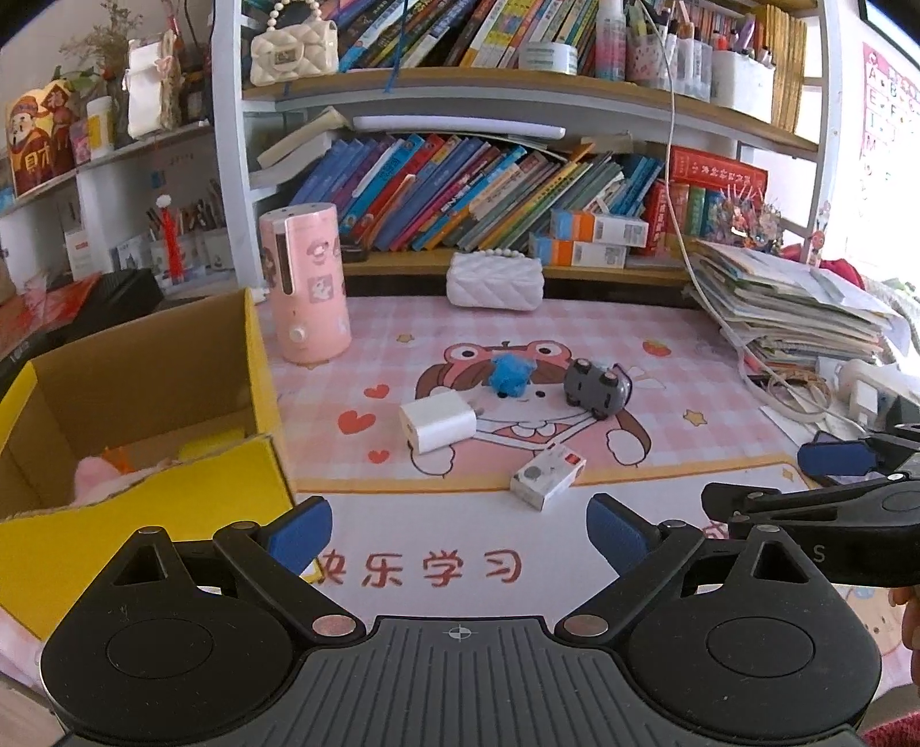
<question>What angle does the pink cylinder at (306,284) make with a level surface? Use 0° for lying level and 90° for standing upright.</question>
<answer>89°</answer>
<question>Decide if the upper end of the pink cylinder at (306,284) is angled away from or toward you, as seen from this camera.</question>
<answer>Toward</answer>
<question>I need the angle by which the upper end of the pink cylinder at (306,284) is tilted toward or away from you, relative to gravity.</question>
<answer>0°</answer>
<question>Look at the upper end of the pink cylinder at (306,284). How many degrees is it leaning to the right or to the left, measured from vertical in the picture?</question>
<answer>8° left</answer>
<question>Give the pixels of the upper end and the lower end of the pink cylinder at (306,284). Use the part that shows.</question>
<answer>(296,205) and (320,363)</answer>
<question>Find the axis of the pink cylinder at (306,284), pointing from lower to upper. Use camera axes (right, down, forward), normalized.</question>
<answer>[0.00, -0.85, -0.53]</answer>
